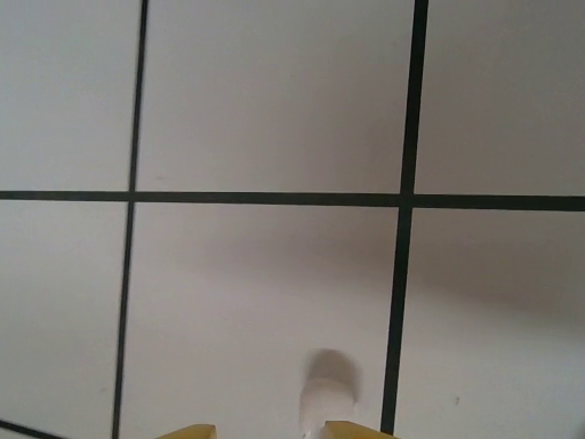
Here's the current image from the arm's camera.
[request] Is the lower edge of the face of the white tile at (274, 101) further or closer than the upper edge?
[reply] Closer
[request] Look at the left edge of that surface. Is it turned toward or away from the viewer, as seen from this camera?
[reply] Away
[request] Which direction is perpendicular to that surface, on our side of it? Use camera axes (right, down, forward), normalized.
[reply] (-0.31, -0.12, -0.94)
